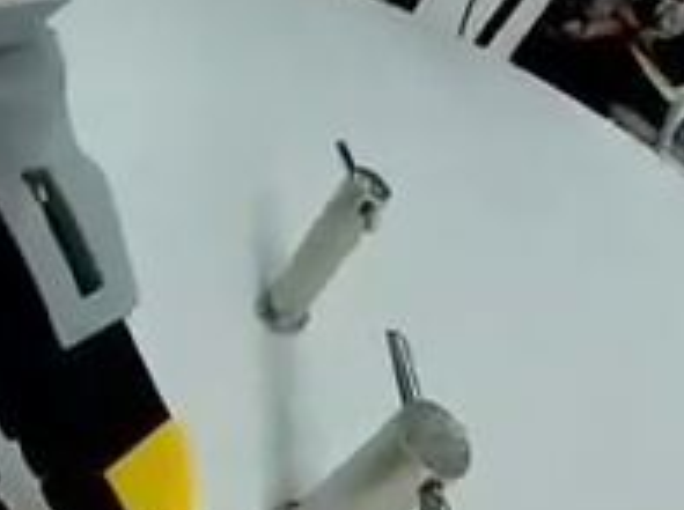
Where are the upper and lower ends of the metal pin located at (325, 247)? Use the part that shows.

(379, 168) and (271, 325)

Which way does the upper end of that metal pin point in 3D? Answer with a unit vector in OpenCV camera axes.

[0.48, -0.66, -0.57]

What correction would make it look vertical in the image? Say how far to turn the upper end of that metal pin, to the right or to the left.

Turn it left by 35°

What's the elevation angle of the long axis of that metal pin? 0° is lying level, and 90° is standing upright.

90°

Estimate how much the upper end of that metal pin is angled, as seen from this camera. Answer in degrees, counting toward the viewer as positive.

36

